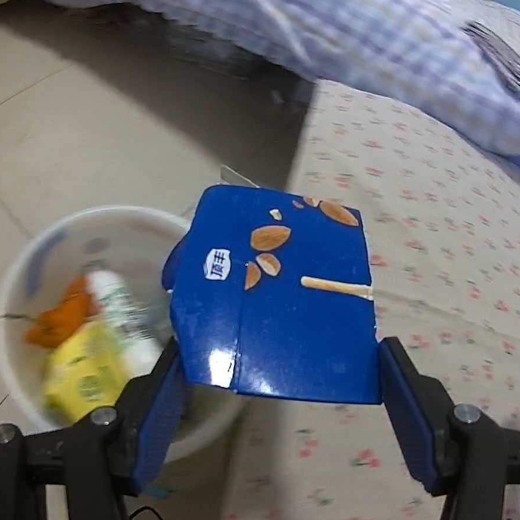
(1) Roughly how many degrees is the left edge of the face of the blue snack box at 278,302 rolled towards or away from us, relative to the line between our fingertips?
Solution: 12° towards us
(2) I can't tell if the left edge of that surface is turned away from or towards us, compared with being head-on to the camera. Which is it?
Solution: Towards us
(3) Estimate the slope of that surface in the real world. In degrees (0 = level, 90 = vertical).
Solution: 6°
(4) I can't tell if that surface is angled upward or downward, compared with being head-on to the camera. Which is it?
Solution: Upward
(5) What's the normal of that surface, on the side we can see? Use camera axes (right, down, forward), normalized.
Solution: (0.16, -0.53, -0.83)
